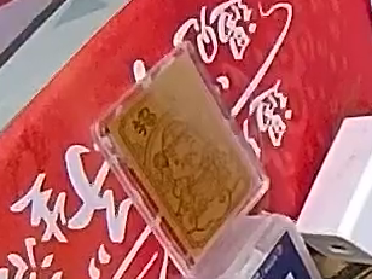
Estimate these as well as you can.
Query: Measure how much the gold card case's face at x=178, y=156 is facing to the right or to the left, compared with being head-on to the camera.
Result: Right by 42°.
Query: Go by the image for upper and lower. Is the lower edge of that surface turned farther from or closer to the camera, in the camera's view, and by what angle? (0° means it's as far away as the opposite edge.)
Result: Closer by 5°.
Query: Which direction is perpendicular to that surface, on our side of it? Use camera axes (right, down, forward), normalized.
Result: [0.67, -0.07, -0.74]
